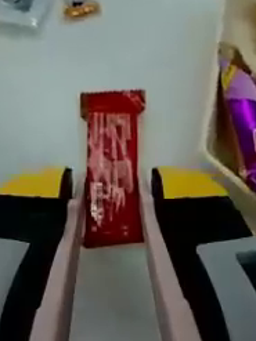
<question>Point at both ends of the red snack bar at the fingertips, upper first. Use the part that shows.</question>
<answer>(110, 90) and (114, 246)</answer>
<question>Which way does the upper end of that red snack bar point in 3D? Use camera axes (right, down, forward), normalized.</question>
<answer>[-0.05, -0.96, 0.27]</answer>
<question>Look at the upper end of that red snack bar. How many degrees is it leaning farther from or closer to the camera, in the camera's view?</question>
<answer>Farther by 17°</answer>
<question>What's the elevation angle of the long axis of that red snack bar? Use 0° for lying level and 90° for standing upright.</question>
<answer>4°</answer>
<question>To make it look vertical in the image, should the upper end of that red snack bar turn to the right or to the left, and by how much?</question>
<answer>Turn it right by 2°</answer>
